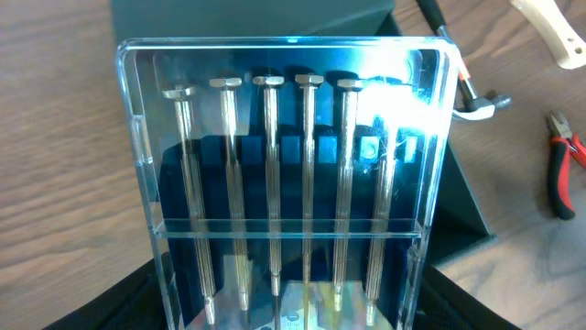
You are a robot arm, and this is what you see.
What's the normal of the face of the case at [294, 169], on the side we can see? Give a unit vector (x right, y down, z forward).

[-0.02, 0.35, -0.94]

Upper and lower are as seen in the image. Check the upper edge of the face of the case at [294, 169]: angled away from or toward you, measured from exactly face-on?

Toward.

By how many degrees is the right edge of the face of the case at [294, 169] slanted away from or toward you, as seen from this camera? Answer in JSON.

{"direction": "toward", "degrees": 1}

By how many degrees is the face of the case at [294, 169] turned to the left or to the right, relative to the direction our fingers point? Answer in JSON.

{"direction": "left", "degrees": 1}

